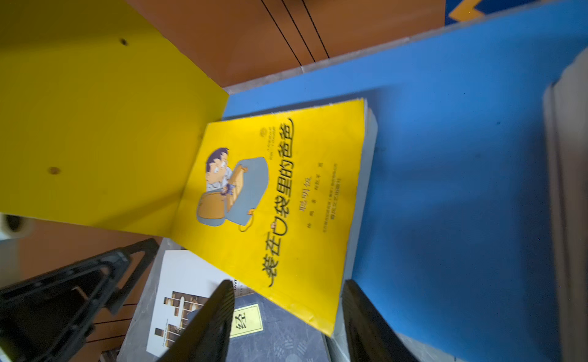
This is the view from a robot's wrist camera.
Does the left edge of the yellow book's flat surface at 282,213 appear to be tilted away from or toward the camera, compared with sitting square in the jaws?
Away from the camera.
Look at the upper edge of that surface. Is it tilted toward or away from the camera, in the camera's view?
Away from the camera.
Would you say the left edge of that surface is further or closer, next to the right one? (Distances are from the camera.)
Further.
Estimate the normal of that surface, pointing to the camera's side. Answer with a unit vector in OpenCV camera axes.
[-0.54, -0.27, -0.80]
